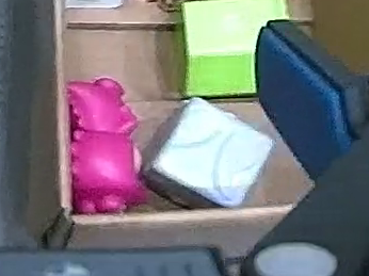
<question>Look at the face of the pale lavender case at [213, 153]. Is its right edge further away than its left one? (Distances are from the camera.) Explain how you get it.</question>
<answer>Normal (right, down, forward): x=0.23, y=-0.19, z=-0.95
Result: yes</answer>
